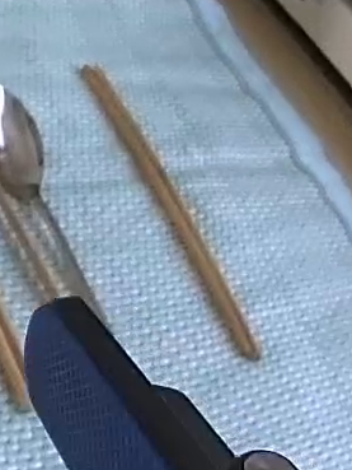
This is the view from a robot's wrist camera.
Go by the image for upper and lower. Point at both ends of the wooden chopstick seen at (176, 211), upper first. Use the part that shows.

(86, 63) and (255, 362)

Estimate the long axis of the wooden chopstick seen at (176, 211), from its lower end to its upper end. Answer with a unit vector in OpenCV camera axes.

[-0.45, -0.75, 0.49]

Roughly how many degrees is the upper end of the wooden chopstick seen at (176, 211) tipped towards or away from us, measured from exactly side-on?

32 degrees away

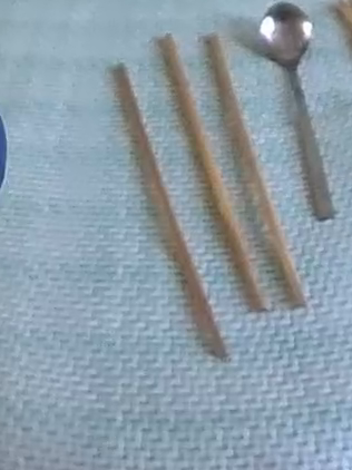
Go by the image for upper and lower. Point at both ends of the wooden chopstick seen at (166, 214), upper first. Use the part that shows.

(116, 65) and (223, 360)

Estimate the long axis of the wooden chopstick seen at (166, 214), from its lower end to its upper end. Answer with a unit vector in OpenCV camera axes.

[-0.26, -0.76, 0.59]

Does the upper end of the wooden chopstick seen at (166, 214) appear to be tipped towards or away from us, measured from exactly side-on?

away

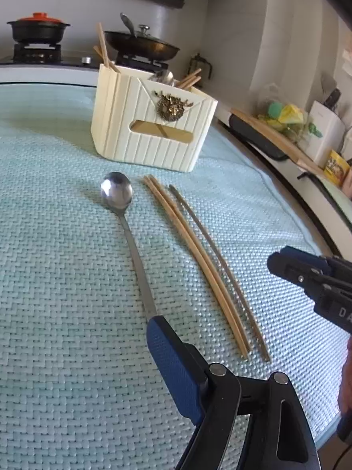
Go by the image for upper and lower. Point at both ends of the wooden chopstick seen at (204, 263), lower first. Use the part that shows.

(249, 357) and (146, 175)

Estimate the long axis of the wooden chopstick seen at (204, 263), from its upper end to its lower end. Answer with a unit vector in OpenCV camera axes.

[0.46, 0.73, -0.50]

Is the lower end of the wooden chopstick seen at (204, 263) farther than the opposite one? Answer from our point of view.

nope

